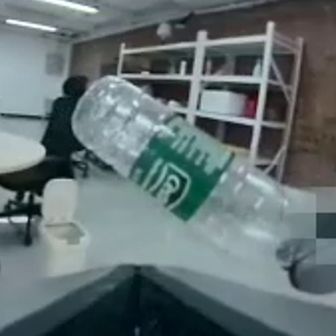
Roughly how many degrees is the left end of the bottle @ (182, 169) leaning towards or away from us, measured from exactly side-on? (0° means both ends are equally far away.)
0 degrees.
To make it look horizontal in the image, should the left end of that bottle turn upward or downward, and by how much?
Turn it down by 35 degrees.
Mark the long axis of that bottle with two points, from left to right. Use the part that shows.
(81, 99) and (289, 244)
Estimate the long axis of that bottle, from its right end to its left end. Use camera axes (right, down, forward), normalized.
(-0.82, -0.58, 0.04)
